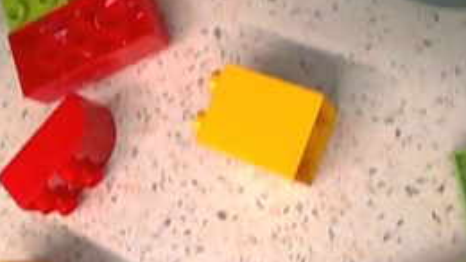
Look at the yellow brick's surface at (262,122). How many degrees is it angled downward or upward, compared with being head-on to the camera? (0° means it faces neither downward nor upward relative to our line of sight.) 9 deg up
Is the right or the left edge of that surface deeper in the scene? left
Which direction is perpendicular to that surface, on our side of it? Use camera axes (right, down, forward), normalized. (-0.29, -0.13, -0.95)
